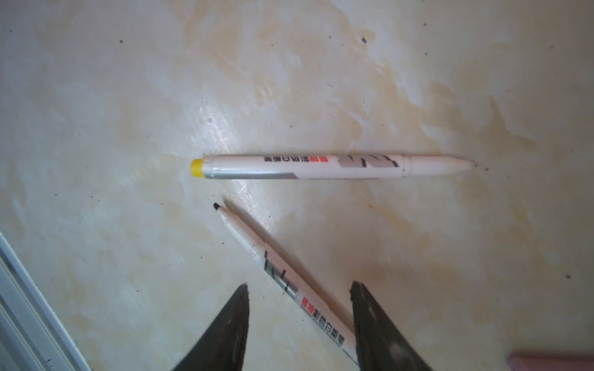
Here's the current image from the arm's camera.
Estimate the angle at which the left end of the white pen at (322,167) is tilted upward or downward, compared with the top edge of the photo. down by 1 deg
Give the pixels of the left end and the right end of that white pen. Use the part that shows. (190,169) and (475,165)
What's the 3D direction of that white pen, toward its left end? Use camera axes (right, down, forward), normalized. (-0.99, 0.00, 0.15)
